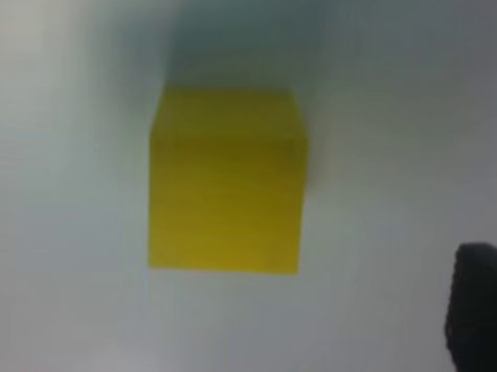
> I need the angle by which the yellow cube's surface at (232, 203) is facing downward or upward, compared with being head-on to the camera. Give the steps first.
Normal (right, down, forward): [0.06, 0.43, -0.90]
Result: downward by 27°
